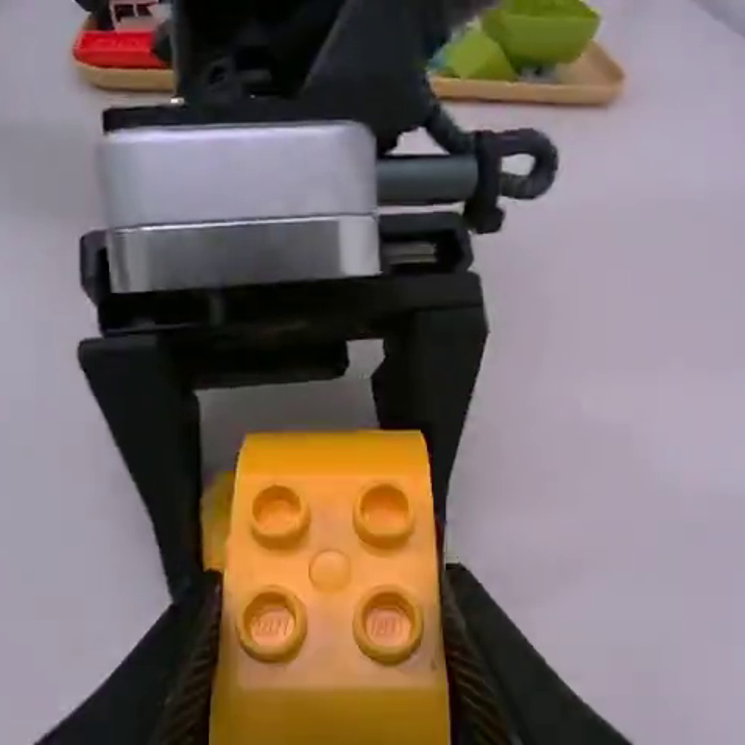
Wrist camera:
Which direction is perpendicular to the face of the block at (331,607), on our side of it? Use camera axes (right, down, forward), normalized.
[0.02, -0.58, -0.81]
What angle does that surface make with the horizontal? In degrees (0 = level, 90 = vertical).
8°
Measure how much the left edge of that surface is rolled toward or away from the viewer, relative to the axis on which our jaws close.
away by 1°
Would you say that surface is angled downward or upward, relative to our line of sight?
up
